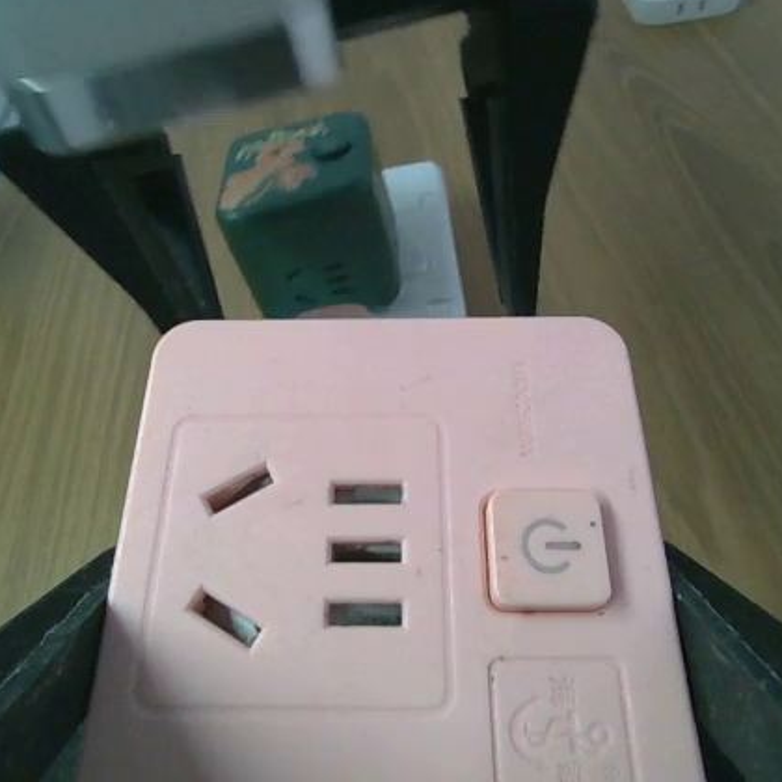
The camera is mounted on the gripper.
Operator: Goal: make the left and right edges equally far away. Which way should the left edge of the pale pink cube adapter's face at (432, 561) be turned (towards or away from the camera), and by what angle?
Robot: Turn it away from the camera by 3°
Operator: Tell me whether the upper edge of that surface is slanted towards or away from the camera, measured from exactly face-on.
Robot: Away
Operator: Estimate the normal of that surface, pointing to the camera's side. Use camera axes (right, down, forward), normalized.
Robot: x=0.00, y=-0.42, z=-0.91
